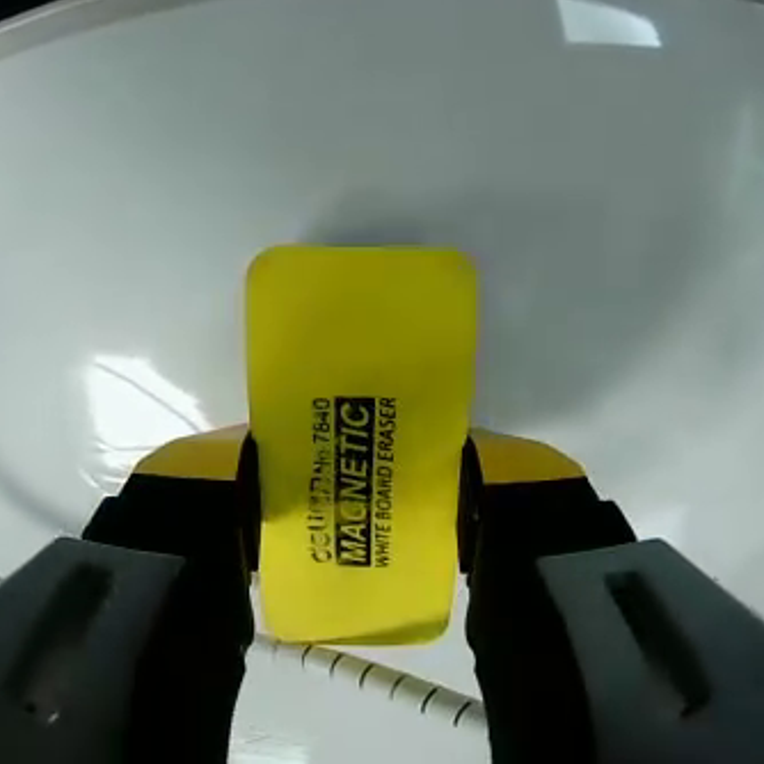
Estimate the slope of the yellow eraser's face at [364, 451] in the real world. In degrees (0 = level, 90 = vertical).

2 deg

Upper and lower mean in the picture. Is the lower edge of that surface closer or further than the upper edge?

Further

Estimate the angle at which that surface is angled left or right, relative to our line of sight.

1 deg right

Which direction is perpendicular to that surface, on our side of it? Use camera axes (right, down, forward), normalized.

[0.05, 0.23, -0.97]

